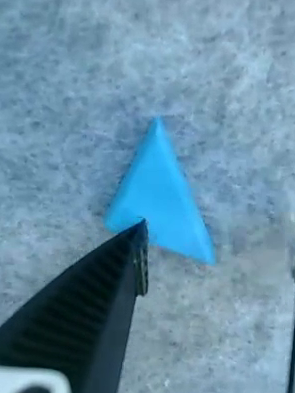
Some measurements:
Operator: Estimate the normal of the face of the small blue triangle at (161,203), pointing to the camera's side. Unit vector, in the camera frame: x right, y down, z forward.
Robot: (-0.02, 0.57, -0.82)
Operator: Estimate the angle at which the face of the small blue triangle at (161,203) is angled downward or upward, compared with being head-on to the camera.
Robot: 36° down
